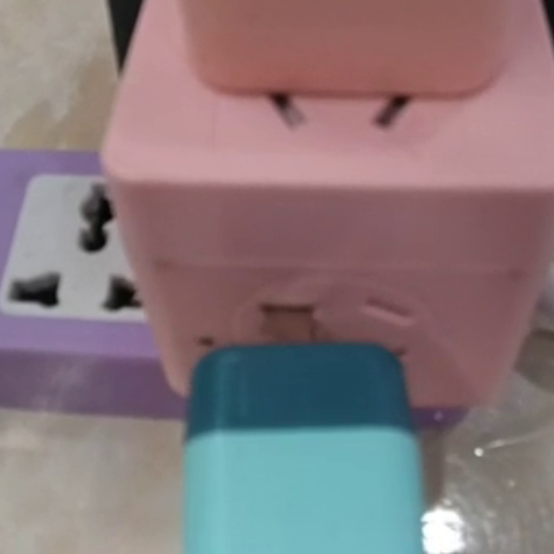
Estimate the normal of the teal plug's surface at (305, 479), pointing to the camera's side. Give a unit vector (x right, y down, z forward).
(0.00, -0.54, -0.84)

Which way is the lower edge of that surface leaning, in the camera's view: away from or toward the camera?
Toward the camera

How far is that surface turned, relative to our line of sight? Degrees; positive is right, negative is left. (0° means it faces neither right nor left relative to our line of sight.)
2

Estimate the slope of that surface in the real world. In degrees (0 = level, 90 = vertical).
3 degrees

